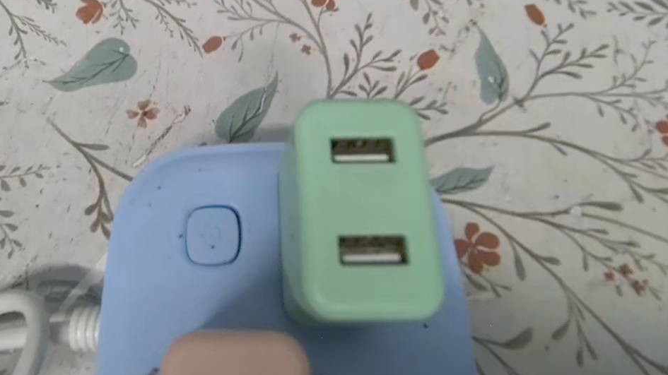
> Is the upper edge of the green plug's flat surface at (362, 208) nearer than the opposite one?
No.
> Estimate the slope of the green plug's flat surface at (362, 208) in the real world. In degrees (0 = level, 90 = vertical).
1°.
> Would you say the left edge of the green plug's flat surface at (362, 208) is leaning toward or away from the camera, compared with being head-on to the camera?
Toward.
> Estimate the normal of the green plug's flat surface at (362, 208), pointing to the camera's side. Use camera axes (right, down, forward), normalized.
x=0.17, y=-0.27, z=-0.95
